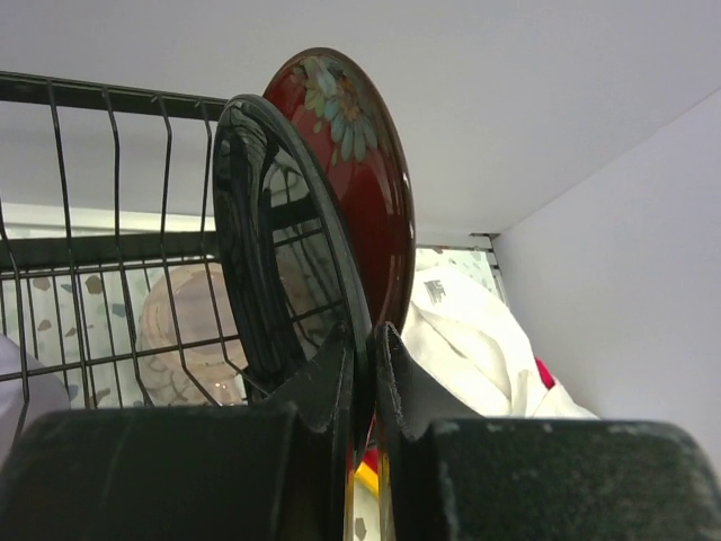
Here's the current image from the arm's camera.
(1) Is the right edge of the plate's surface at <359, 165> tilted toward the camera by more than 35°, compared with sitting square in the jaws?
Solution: yes
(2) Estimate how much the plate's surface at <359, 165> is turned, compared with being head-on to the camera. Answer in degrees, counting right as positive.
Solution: -54
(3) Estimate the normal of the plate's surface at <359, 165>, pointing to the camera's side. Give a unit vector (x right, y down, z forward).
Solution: [-0.81, 0.05, -0.59]
